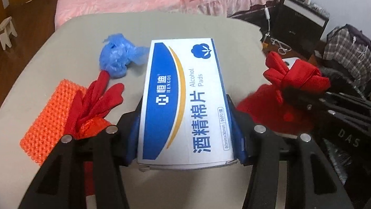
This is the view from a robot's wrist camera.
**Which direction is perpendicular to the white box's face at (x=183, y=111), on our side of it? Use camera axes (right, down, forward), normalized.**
[0.01, -0.45, -0.89]

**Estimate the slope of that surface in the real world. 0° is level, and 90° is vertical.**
9°

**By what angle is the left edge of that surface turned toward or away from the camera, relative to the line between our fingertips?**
0°

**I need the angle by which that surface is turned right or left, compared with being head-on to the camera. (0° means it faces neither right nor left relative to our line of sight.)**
0°

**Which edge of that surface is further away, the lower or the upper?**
upper

